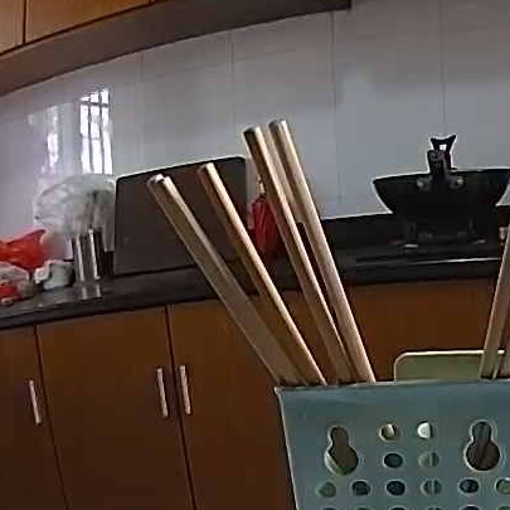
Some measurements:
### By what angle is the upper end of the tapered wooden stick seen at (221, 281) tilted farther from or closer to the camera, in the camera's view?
16° closer to the camera

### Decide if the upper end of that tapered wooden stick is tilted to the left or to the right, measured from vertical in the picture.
to the left

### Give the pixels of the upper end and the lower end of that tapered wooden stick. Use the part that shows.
(153, 176) and (293, 385)

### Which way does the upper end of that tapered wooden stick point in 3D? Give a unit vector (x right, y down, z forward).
(-0.53, -0.81, -0.26)

